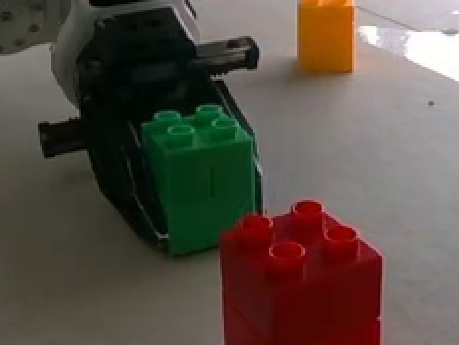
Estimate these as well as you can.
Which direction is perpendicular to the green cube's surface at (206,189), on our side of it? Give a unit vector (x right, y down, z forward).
x=0.32, y=0.37, z=-0.87

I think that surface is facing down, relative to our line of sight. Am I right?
yes

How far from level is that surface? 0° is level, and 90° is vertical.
88 deg

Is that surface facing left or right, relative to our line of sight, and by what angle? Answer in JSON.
{"direction": "right", "degrees": 19}

